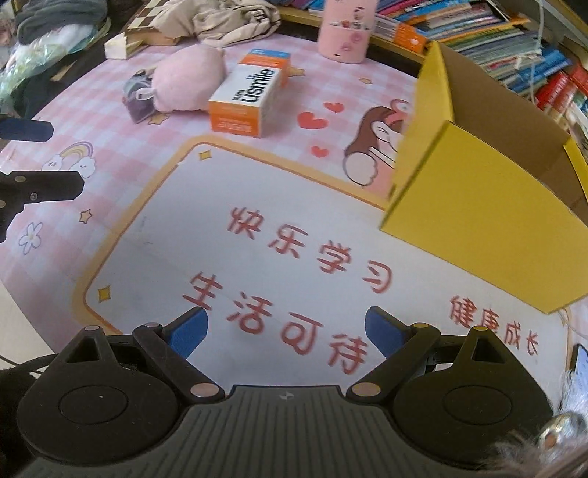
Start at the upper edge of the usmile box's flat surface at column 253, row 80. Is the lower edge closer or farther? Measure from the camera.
Closer
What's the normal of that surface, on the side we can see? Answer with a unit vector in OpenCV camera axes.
x=0.11, y=-0.47, z=-0.87
